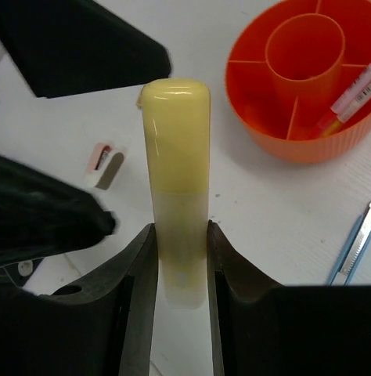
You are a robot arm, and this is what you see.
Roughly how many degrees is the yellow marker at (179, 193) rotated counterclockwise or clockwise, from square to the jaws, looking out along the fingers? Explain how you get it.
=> Ends: upper (174, 78); lower (184, 308)
Axis, lower to upper (right, down, forward): x=-0.02, y=-0.83, z=-0.55
Fingers: x=0.01, y=-0.76, z=0.65
Result: 0°
